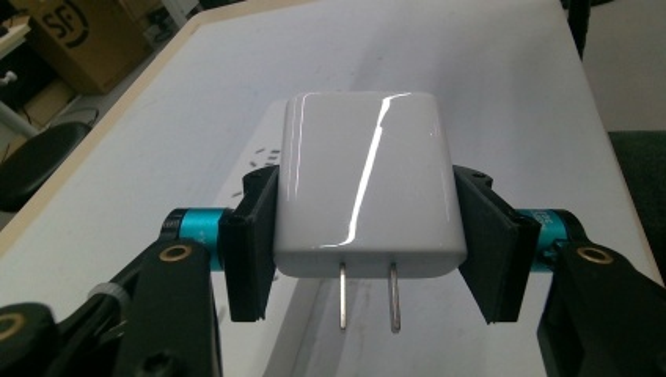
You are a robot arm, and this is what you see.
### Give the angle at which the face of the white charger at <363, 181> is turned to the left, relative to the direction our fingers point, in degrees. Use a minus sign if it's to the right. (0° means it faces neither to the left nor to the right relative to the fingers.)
5

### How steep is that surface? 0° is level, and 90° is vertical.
17°

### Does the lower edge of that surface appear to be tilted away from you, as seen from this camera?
Nope

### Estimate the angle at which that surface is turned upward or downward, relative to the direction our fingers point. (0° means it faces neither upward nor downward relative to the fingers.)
45° up

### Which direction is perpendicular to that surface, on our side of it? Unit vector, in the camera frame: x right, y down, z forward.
x=-0.06, y=-0.46, z=-0.89

